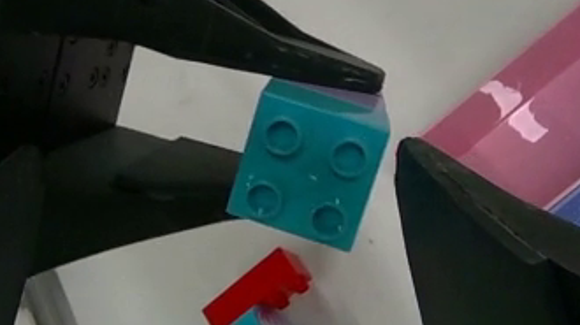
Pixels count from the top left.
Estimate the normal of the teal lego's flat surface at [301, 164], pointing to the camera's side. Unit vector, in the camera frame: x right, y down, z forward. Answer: (-0.13, 0.26, -0.96)
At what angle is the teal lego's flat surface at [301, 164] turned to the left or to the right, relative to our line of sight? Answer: left by 7 degrees
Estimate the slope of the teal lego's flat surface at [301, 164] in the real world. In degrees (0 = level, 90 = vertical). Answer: 34 degrees
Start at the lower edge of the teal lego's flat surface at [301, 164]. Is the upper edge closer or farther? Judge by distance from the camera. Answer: closer
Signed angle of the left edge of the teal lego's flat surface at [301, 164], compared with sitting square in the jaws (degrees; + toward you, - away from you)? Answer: -11
